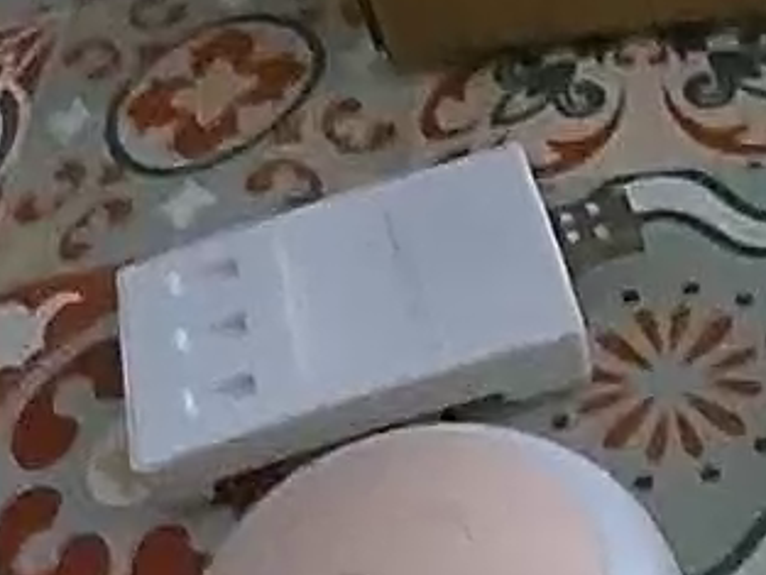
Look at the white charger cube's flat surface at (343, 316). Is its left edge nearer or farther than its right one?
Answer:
Farther.
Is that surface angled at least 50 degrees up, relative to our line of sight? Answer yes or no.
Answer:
No.
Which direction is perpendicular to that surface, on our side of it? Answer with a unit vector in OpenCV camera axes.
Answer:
[-0.24, -0.66, -0.72]
